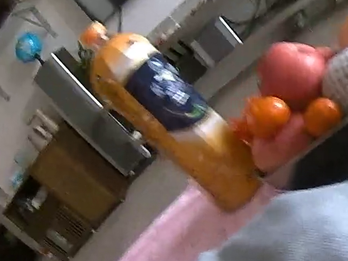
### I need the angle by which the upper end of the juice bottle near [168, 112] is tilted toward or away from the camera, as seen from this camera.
toward the camera by 9 degrees

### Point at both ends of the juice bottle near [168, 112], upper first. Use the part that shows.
[89, 26] and [253, 195]

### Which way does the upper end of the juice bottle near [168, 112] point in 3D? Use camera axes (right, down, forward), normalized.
x=-0.71, y=-0.68, z=-0.18

